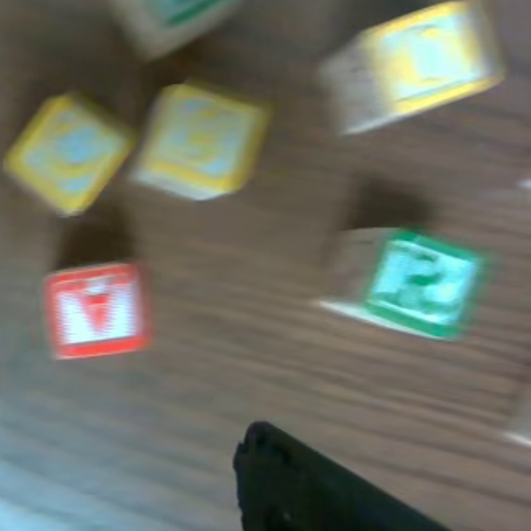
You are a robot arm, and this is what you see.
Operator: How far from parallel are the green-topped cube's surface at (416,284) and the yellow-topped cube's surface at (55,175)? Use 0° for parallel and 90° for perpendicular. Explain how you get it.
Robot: Normal (right, down, forward): [0.34, 0.03, -0.94]
Other normal: [0.40, 0.03, -0.91]
Result: 4°
